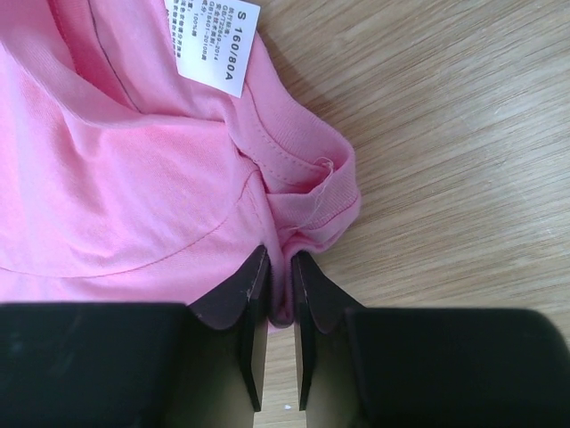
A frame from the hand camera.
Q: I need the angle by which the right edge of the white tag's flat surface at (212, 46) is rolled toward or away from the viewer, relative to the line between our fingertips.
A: Toward by 16 degrees.
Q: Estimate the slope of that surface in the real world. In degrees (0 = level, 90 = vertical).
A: 11 degrees.
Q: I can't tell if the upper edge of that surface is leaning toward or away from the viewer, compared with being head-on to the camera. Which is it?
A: Toward.
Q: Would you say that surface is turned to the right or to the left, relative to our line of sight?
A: Left.
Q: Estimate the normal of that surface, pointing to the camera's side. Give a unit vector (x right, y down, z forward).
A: (-0.28, 0.51, -0.81)
